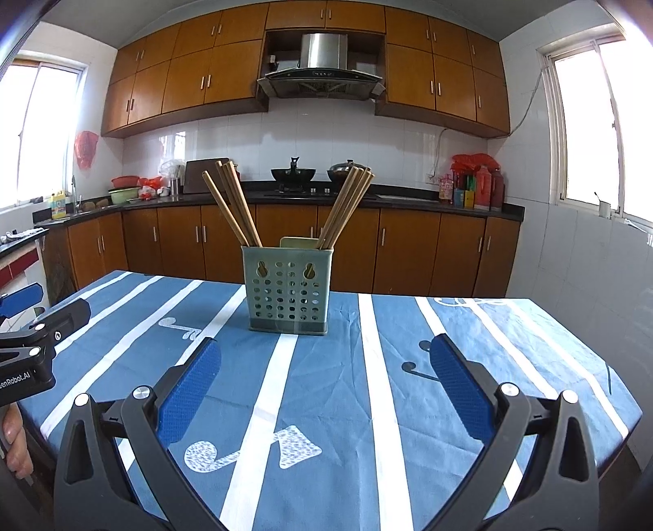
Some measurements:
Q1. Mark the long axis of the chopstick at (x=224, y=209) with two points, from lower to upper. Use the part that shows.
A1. (x=247, y=247) and (x=204, y=171)

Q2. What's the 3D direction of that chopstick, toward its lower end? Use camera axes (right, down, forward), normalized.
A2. (0.34, 0.75, 0.57)

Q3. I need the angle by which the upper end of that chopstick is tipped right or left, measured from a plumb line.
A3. Left by 28°.

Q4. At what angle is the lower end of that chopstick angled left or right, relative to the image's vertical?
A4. Right by 30°.

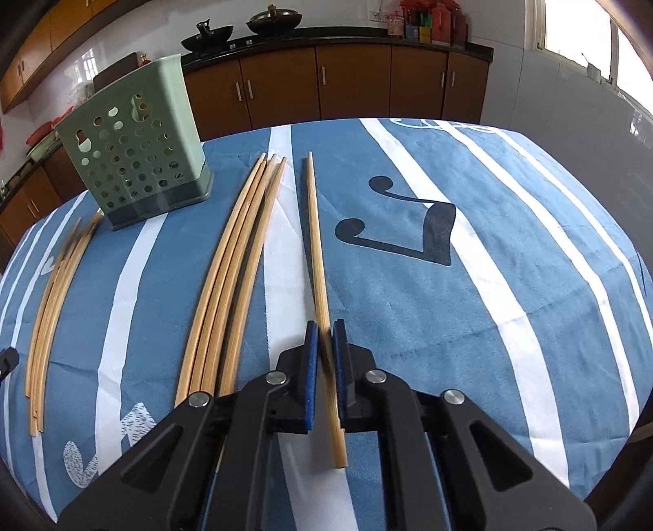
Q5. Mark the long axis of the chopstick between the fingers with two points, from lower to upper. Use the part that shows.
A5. (x=339, y=468) and (x=307, y=152)

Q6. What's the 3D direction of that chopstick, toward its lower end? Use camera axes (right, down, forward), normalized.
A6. (0.10, 0.78, -0.62)

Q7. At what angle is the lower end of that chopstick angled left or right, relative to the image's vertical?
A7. Right by 6°.

